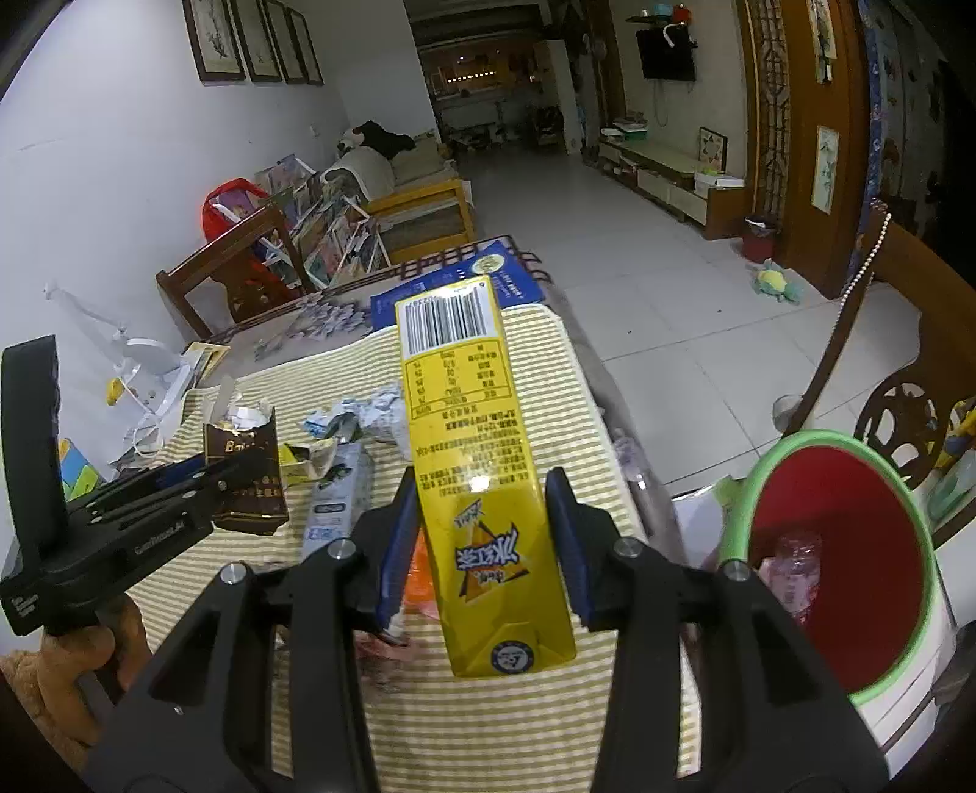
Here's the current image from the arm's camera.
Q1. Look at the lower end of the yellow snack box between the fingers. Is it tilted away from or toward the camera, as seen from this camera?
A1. toward the camera

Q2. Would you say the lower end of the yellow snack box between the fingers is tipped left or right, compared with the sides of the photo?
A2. right

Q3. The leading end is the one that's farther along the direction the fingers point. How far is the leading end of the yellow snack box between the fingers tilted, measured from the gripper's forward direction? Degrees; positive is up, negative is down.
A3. 54

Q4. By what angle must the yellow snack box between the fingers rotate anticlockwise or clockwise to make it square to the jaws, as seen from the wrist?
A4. turn it clockwise by 15°

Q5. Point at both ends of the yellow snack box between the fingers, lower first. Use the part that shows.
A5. <523, 674> and <440, 284>

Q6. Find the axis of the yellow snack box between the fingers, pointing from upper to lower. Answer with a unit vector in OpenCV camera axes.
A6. (0.21, 0.92, -0.32)

